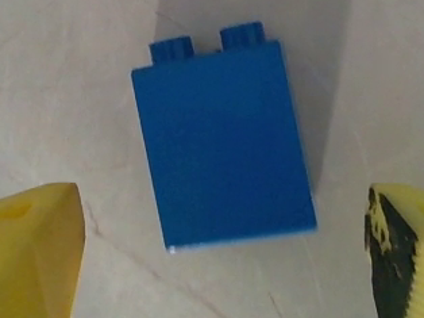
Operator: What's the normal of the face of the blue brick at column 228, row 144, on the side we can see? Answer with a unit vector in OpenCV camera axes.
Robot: (-0.19, 0.25, -0.95)
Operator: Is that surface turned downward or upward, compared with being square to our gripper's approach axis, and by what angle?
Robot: upward by 27 deg
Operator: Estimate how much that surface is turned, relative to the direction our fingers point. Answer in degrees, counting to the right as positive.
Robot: -11
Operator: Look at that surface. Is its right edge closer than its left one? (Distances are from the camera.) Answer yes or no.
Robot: yes
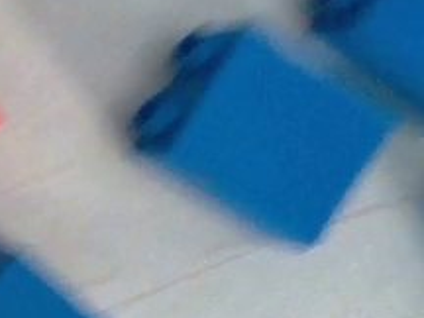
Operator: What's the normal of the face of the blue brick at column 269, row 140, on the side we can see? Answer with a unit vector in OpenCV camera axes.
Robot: (0.53, 0.06, -0.84)
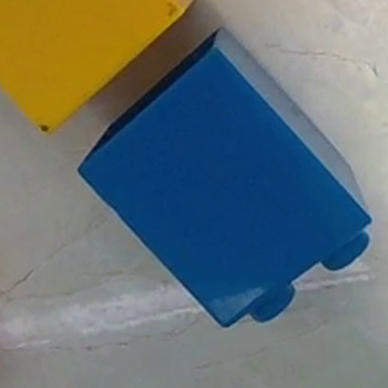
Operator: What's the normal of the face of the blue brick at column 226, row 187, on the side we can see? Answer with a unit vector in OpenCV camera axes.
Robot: (-0.08, 0.33, -0.94)
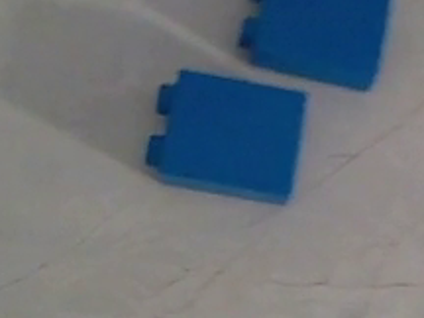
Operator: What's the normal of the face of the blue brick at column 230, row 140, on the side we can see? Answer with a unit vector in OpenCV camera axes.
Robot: (0.01, -0.22, -0.97)
